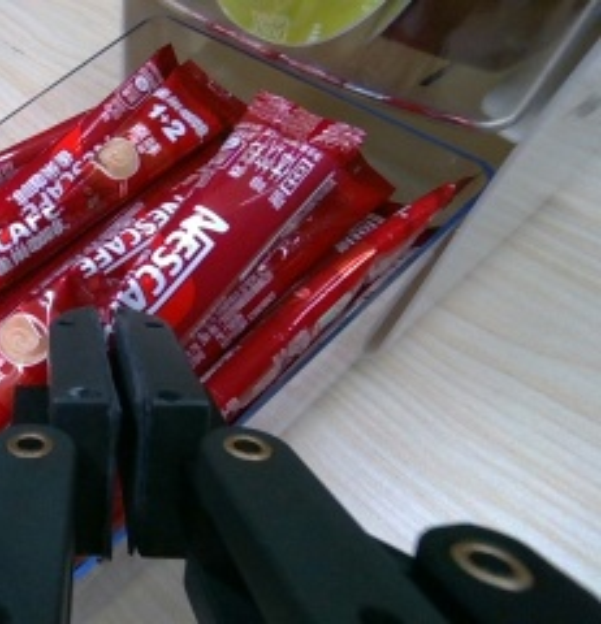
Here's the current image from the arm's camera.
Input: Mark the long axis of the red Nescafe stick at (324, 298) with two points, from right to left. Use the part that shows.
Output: (459, 175) and (210, 401)
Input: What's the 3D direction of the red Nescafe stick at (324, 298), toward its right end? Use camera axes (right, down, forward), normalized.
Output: (0.64, -0.63, 0.44)
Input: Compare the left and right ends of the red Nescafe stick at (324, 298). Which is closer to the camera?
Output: Left.
